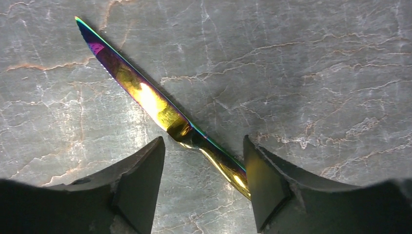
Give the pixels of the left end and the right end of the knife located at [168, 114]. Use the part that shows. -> [67, 24] and [256, 192]
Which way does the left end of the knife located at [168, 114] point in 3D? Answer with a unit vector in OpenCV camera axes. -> [-0.74, -0.67, -0.08]
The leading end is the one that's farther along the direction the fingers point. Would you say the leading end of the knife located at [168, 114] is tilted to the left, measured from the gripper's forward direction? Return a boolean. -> true
